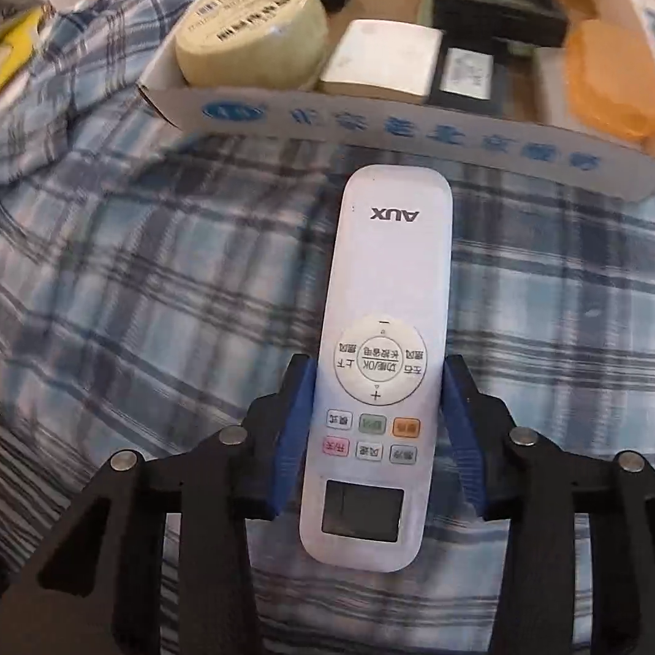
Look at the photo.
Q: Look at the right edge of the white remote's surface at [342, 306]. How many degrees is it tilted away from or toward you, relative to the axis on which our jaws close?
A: 3 deg toward me
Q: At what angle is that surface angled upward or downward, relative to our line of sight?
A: 11 deg upward
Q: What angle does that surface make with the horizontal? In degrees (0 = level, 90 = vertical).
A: 3 deg
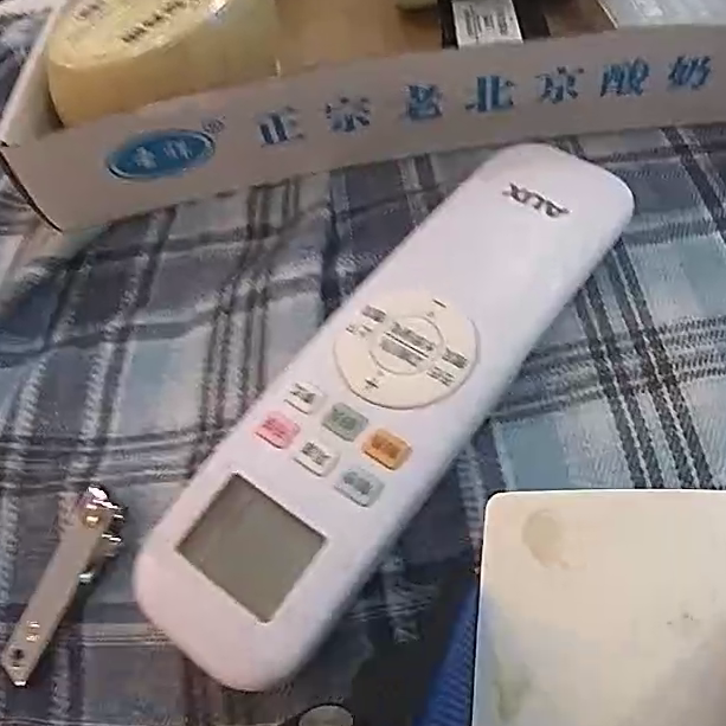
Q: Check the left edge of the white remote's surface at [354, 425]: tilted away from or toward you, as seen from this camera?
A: away from me
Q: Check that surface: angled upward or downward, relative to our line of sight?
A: upward
